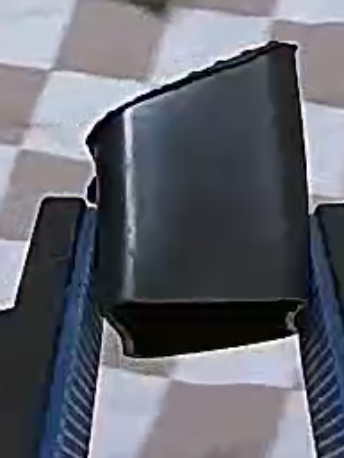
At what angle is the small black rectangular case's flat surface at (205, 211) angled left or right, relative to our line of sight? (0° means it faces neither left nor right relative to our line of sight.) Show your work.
Normal (right, down, forward): x=-0.08, y=-0.36, z=-0.93
Result: Left by 3°
